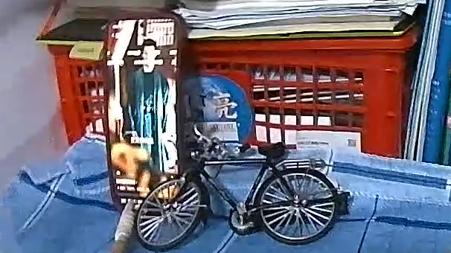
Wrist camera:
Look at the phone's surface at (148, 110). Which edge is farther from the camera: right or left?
the left edge
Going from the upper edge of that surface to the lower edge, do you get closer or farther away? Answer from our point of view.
farther away
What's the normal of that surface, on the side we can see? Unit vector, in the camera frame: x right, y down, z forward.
(-0.35, 0.24, -0.90)
